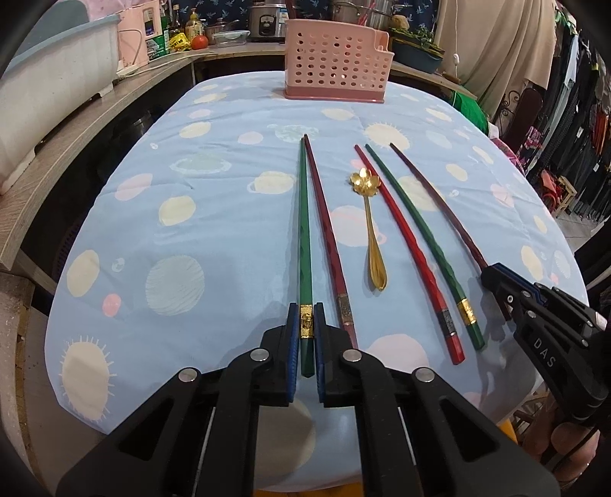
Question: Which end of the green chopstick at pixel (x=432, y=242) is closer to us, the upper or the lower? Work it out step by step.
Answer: Ends: lower (x=480, y=349); upper (x=366, y=144)
Axis, upper to lower (right, down, forward): [0.22, 0.81, -0.55]
Result: The lower end.

